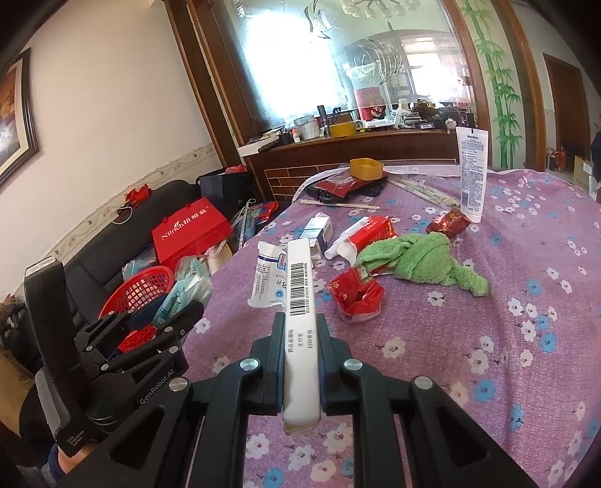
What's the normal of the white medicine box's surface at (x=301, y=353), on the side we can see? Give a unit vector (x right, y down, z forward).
[0.02, -0.77, -0.64]
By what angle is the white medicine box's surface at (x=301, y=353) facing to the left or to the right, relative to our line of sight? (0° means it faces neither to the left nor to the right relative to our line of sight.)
right by 1 degree
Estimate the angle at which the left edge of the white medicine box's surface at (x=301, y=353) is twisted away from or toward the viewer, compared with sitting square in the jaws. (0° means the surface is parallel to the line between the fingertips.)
0 degrees
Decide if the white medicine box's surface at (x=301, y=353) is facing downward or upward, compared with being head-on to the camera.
up
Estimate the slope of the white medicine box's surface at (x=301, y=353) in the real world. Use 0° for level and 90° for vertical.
18 degrees
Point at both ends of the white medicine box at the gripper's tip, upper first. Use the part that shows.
(x=297, y=237) and (x=301, y=433)
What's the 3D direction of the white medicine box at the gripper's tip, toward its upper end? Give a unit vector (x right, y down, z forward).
[-0.02, -0.64, 0.77]
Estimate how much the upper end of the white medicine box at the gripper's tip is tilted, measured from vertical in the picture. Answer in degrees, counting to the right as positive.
-1
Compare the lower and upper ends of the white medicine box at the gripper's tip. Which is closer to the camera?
lower
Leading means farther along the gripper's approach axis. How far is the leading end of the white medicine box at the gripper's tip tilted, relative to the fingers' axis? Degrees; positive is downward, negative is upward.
-29
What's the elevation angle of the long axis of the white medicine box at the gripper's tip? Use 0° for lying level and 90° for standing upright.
8 degrees
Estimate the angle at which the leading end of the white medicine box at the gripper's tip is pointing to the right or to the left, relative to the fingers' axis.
left by 1 degree
